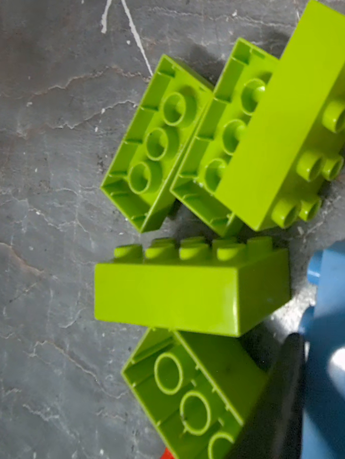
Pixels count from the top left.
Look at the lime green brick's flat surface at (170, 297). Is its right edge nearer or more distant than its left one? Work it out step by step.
Normal (right, down, forward): x=-0.73, y=0.11, z=-0.67
Result: nearer
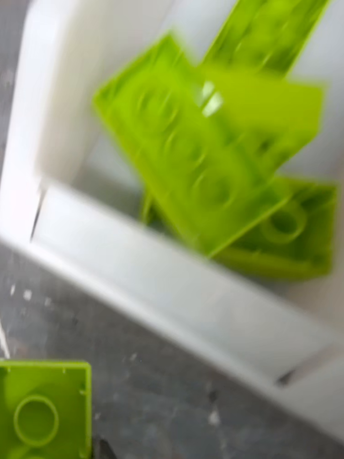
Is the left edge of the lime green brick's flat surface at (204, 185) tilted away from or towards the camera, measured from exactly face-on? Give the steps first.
Normal (right, down, forward): x=0.26, y=-0.19, z=-0.95
Result: towards
